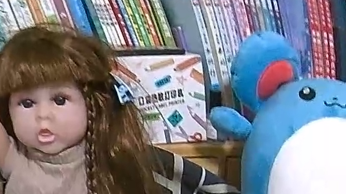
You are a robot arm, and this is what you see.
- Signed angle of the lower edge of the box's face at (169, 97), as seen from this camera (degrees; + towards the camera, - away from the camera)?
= -5
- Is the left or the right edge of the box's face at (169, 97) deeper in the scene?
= the right edge
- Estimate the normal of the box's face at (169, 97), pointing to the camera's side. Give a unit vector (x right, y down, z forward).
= x=0.43, y=0.08, z=-0.90
